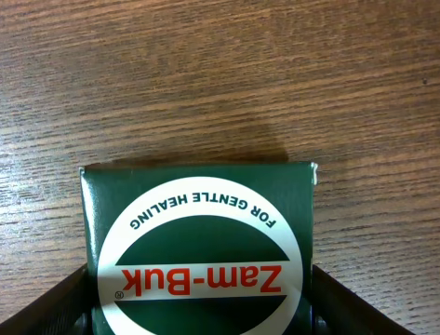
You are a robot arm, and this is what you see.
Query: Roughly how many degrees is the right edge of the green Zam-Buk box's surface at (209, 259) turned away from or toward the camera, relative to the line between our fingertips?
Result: 2 degrees away
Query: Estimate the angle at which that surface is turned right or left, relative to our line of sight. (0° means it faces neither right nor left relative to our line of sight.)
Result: 2 degrees right
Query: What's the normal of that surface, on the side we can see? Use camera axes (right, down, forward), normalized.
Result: (0.07, 0.02, -1.00)
